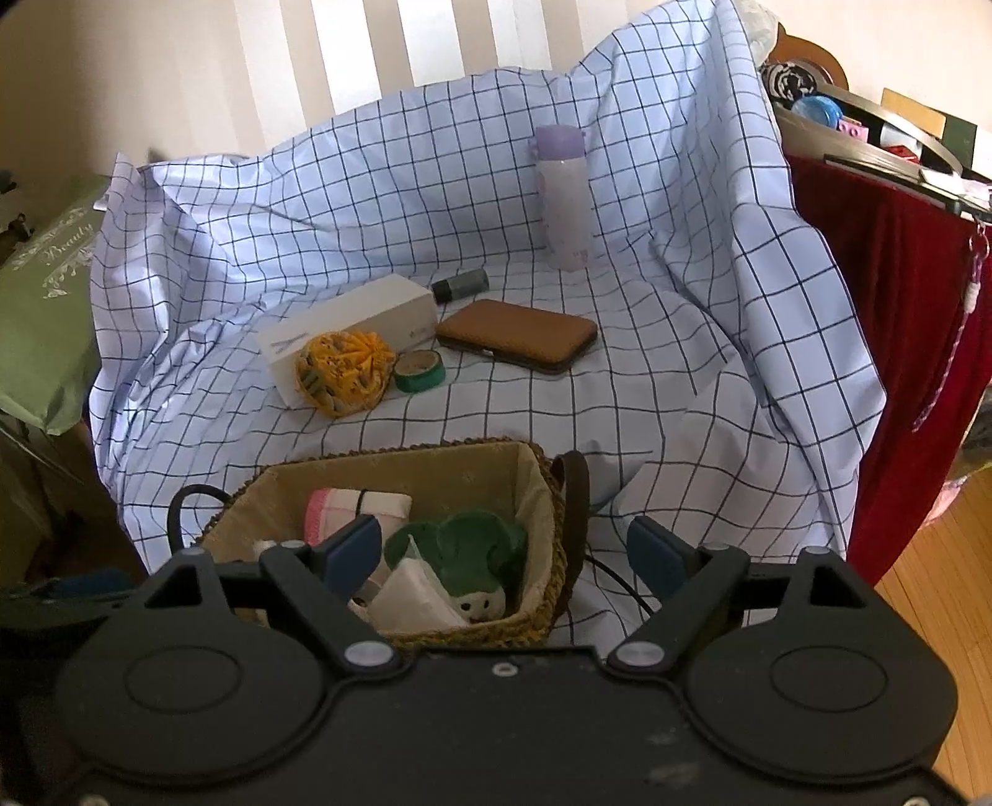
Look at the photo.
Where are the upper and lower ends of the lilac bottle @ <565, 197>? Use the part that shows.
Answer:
<557, 124> and <572, 271>
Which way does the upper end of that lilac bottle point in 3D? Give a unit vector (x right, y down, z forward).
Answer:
x=-0.16, y=-0.78, z=-0.61
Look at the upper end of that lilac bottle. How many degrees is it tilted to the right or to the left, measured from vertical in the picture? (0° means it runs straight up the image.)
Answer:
6 degrees left.
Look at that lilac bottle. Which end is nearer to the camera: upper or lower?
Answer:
Upper.
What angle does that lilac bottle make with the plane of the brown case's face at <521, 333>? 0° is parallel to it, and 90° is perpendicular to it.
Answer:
89 degrees.
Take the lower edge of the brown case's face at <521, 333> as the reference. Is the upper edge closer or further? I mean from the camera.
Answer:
Further.
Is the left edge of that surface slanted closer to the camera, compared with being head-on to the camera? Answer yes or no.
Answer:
No.
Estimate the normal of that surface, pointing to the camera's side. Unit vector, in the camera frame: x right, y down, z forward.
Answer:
x=-0.17, y=-0.77, z=-0.61
